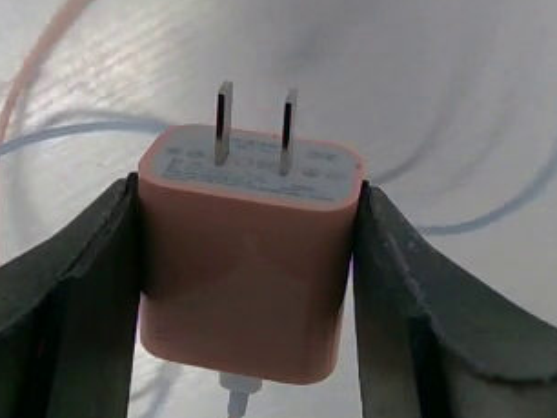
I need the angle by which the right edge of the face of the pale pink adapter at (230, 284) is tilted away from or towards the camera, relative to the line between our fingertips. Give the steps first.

Normal (right, down, forward): (-0.12, 0.50, -0.86)
Line between the fingertips: (1.00, 0.01, -0.01)
Result: Towards by 6 degrees

